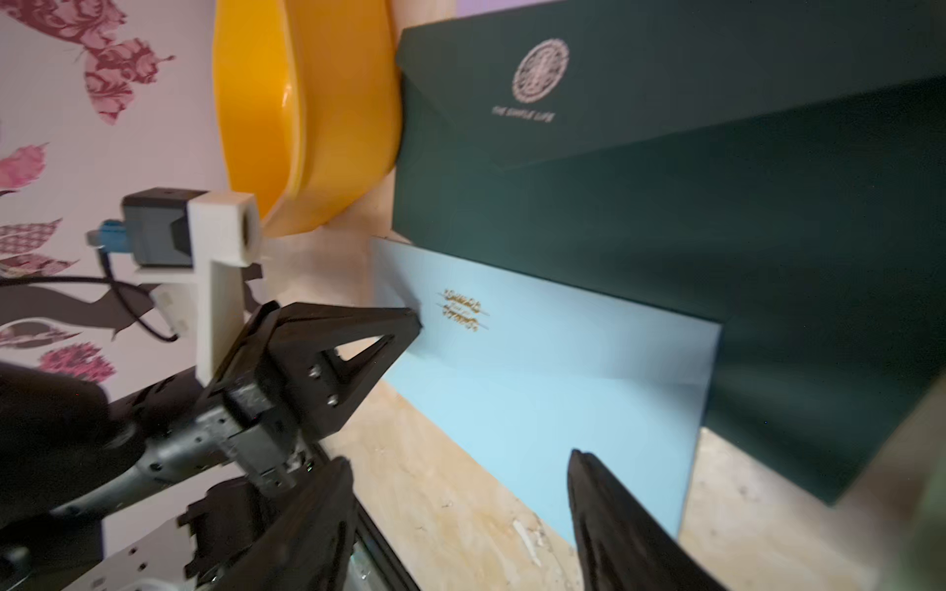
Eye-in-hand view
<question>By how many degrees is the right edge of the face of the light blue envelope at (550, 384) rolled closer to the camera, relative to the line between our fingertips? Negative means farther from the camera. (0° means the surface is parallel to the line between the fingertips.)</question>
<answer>49</answer>
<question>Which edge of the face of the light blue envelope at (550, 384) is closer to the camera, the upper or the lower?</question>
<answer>Upper</answer>
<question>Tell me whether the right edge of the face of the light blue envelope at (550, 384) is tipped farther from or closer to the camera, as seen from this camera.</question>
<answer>Closer</answer>
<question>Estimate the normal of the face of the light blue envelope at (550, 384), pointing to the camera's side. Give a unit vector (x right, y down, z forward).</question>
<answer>x=-0.73, y=0.18, z=-0.66</answer>
